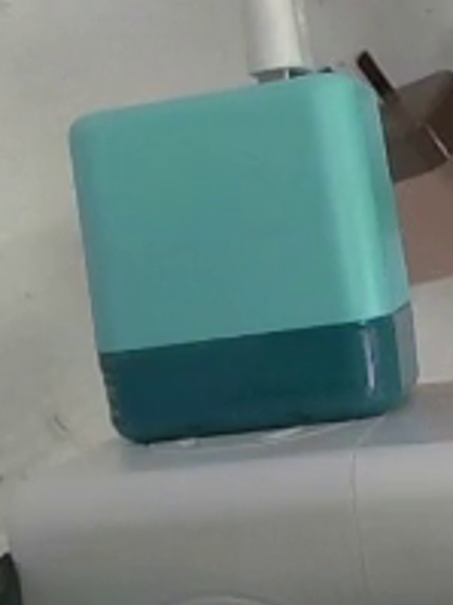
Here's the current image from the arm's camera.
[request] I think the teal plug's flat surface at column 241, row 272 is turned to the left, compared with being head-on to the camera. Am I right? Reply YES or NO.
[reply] YES
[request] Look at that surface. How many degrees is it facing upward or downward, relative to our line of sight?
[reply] 3 deg upward
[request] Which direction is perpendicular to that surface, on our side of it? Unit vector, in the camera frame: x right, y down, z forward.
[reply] (-0.27, -0.02, -0.96)
